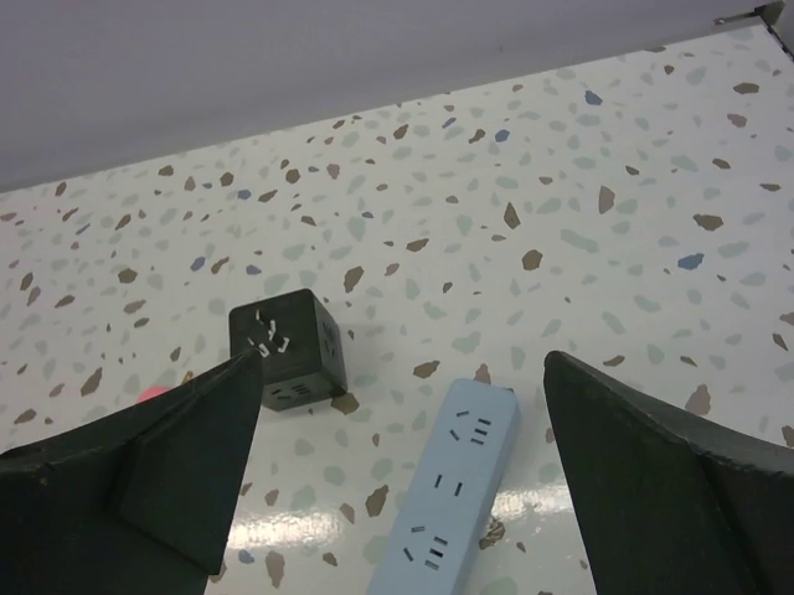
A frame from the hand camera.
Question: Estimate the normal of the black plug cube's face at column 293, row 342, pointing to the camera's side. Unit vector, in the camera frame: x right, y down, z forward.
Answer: [-0.20, -0.43, -0.88]

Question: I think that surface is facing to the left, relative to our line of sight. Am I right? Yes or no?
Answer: Yes.

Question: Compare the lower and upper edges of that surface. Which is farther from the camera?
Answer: The upper edge.

